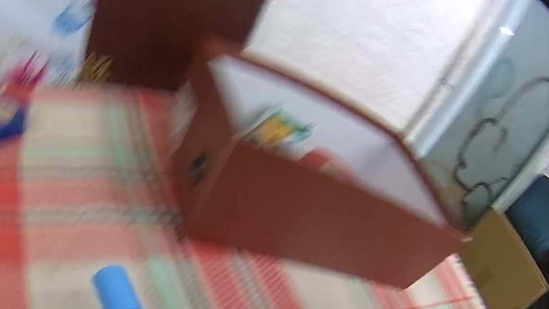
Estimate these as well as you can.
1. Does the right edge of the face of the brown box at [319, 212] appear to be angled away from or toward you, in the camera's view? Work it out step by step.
Normal (right, down, forward): [0.22, 0.63, -0.74]
Result: away
